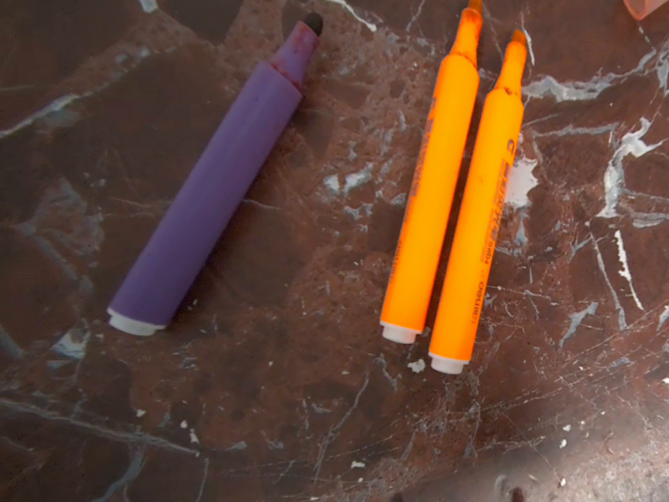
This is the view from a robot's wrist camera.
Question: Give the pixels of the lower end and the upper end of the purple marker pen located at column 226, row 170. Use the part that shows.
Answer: column 128, row 333 and column 319, row 16

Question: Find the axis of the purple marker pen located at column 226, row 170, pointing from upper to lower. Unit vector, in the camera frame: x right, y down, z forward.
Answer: [-0.51, 0.86, 0.04]

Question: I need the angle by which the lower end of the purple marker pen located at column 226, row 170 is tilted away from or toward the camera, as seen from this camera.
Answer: 0 deg

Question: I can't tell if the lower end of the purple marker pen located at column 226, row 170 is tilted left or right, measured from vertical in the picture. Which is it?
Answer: left

